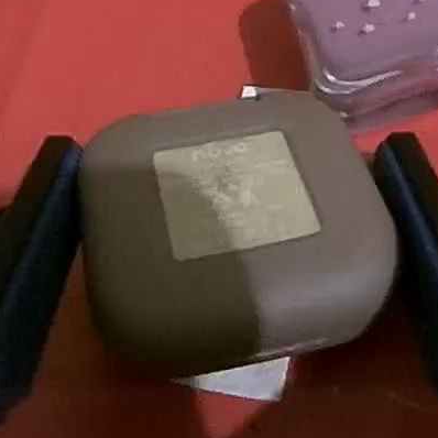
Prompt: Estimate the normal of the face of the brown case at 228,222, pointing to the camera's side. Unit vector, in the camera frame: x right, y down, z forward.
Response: [-0.04, -0.58, -0.82]

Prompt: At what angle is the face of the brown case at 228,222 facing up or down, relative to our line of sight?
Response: 35° up

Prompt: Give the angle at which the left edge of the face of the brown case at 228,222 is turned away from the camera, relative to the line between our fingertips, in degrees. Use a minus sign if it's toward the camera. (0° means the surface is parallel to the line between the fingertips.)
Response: 2

